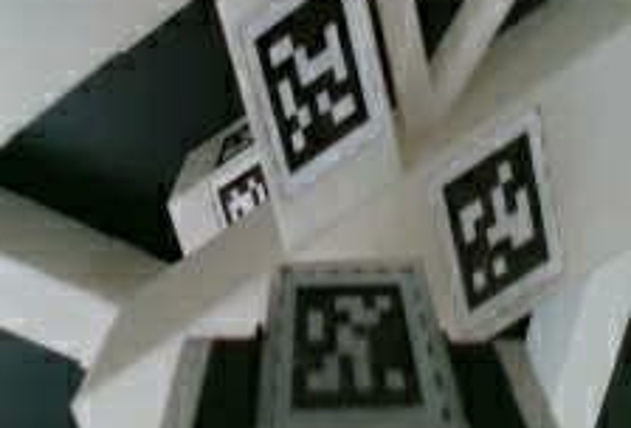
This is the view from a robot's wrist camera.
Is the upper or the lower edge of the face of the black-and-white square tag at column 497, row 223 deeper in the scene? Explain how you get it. Normal (right, down, forward): (0.00, 0.36, -0.93)
Result: the lower edge
